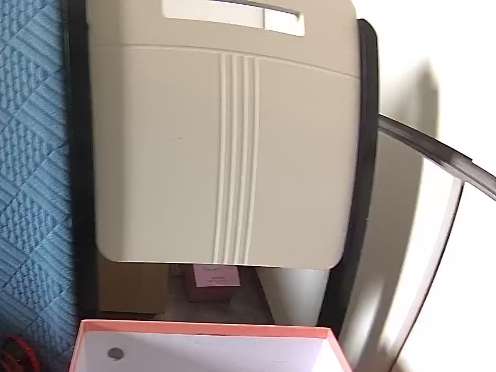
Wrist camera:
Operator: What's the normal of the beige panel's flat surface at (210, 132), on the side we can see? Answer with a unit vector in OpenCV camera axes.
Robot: (0.29, 0.18, -0.94)
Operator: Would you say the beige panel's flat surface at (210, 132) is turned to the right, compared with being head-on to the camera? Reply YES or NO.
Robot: YES
